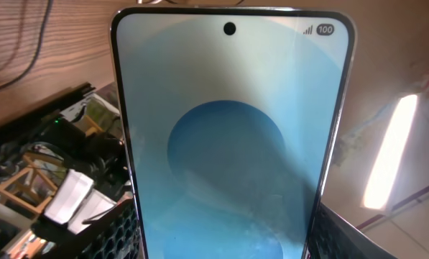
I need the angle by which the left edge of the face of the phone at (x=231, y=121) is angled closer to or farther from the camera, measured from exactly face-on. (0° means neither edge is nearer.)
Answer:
0 deg.
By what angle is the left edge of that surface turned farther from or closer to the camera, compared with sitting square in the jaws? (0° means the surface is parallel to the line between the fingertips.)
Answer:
1 deg farther.
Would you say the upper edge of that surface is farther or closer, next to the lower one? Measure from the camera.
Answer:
Closer.
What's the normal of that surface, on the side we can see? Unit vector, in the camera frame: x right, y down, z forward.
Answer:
[-0.07, 0.36, -0.93]
